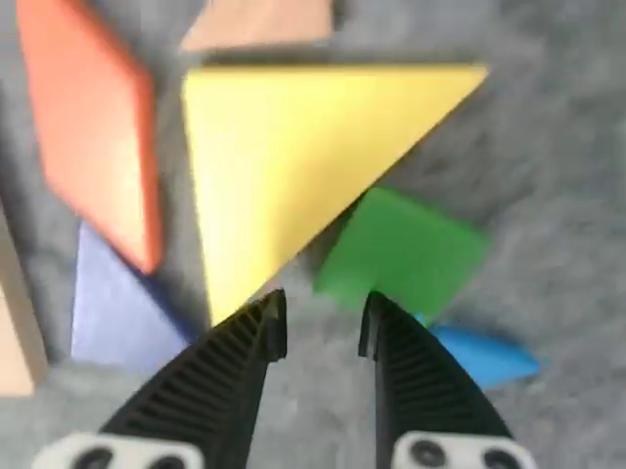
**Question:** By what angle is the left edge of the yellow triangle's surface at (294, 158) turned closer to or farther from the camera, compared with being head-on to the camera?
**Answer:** farther by 6°

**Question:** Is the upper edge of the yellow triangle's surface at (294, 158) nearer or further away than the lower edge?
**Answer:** nearer

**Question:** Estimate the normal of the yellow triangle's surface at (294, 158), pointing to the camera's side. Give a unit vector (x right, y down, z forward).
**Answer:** x=-0.06, y=0.42, z=-0.90

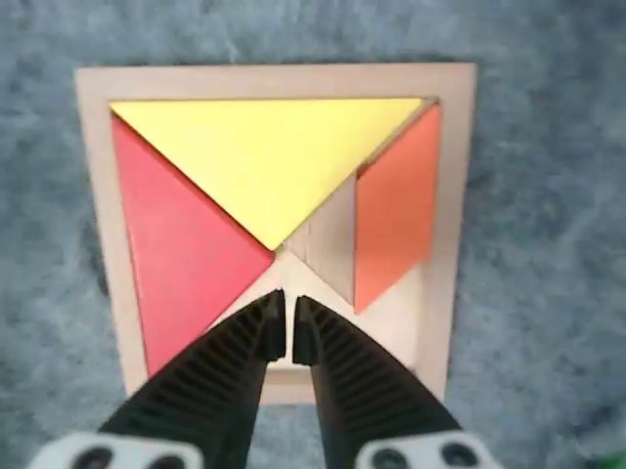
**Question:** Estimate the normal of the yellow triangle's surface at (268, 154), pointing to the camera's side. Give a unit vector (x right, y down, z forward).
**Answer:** x=-0.02, y=0.24, z=-0.97

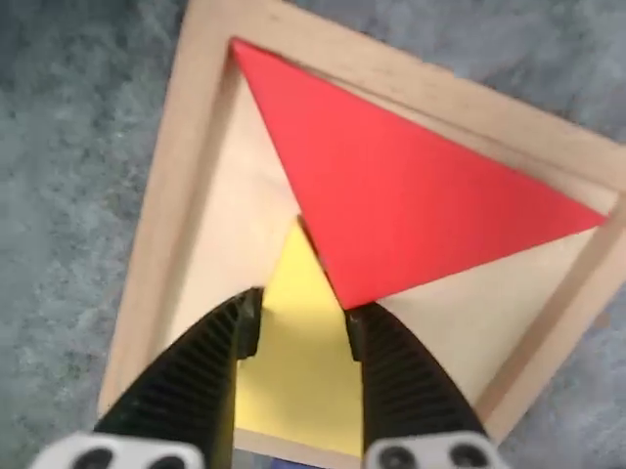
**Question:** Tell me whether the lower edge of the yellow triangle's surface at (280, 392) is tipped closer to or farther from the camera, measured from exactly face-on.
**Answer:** farther

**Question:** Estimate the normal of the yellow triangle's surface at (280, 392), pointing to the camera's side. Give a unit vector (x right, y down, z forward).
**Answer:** x=0.06, y=0.50, z=-0.86

